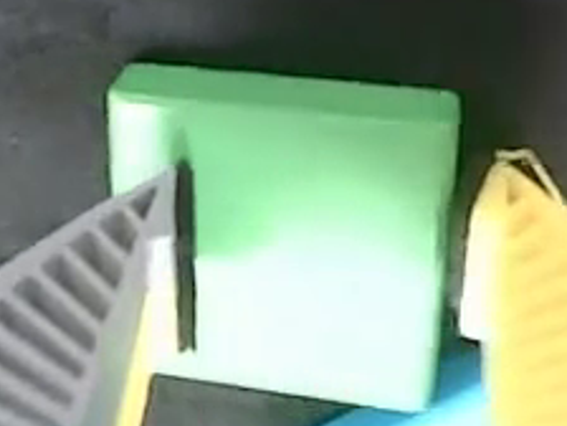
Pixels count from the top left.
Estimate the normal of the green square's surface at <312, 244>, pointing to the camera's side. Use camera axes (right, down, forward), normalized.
(-0.13, 0.52, -0.84)
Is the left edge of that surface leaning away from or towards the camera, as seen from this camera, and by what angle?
8° away
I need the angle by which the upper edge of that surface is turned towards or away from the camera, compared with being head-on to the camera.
33° towards
